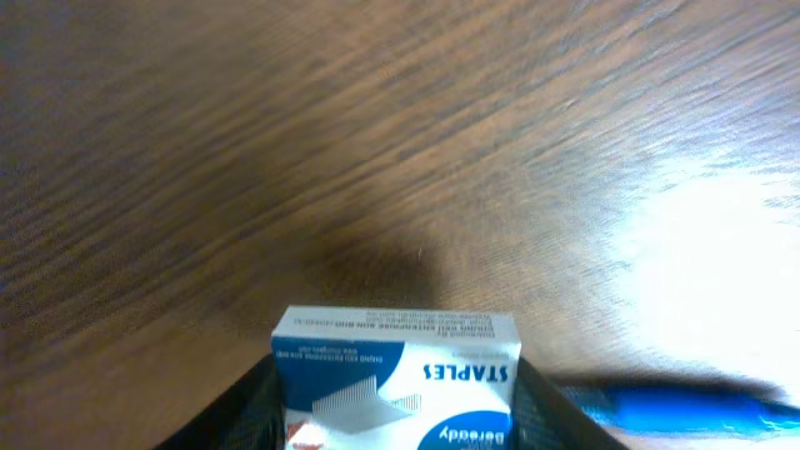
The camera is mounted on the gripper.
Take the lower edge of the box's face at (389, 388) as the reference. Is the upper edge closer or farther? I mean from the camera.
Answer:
closer
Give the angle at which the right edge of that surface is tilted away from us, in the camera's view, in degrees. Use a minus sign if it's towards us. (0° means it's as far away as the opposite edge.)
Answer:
-5
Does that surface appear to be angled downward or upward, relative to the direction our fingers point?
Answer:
upward
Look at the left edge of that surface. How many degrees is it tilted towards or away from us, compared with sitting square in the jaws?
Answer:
3° away from us
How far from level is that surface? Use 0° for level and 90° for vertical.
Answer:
7°
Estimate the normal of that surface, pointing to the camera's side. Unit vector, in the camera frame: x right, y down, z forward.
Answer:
x=-0.04, y=0.23, z=-0.97
